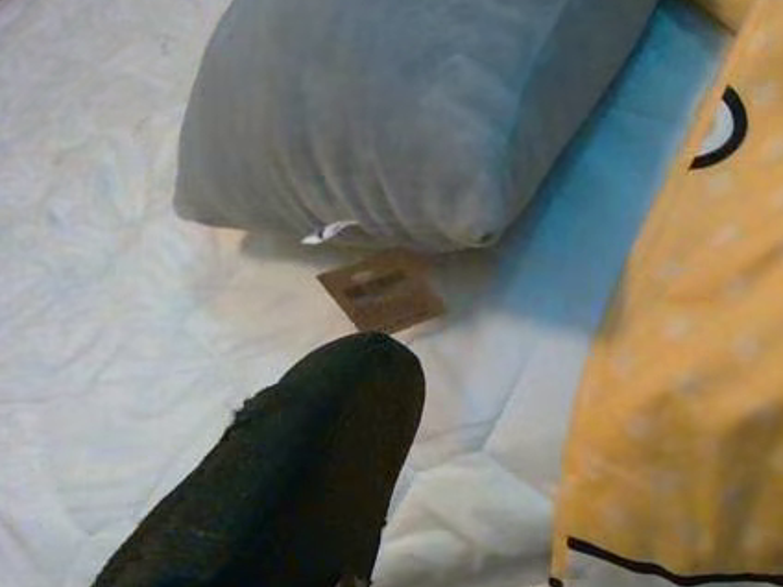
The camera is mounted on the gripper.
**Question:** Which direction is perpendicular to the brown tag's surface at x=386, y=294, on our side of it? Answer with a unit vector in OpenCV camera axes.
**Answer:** [-0.06, 0.77, -0.64]

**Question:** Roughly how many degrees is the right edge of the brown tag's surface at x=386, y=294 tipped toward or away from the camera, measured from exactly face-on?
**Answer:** 6° toward.

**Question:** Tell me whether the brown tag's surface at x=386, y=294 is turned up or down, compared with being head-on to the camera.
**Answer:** Down.

